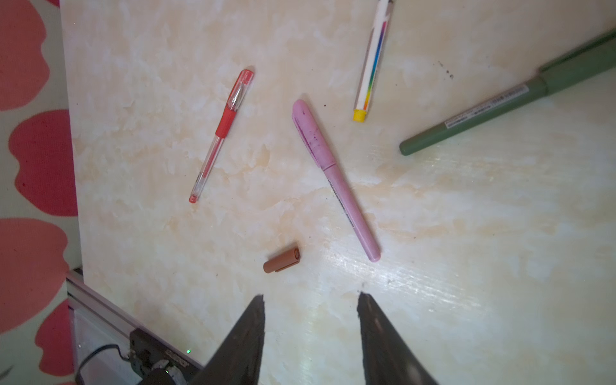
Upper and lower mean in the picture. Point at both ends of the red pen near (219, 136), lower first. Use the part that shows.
(191, 203) and (248, 69)
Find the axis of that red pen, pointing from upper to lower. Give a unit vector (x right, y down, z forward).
(-0.52, 0.76, 0.39)
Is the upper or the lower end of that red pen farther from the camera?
the lower end
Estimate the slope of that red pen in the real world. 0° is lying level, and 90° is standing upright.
1°
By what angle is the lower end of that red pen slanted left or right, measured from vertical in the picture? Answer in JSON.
{"direction": "left", "degrees": 23}
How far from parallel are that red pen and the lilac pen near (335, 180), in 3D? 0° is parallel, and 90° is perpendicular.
67°
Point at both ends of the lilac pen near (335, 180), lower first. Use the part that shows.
(379, 260) and (294, 102)
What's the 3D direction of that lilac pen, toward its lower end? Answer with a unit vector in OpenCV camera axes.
(0.49, 0.87, -0.03)
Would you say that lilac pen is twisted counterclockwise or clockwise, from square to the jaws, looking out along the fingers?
counterclockwise
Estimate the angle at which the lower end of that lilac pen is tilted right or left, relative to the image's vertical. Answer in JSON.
{"direction": "right", "degrees": 28}
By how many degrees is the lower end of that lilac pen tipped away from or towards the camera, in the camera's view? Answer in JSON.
{"direction": "towards", "degrees": 1}
